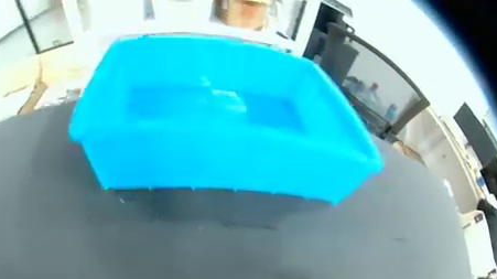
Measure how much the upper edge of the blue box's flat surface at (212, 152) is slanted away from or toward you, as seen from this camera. Toward by 51°
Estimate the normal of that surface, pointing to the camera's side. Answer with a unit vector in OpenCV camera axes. x=0.14, y=0.74, z=-0.66
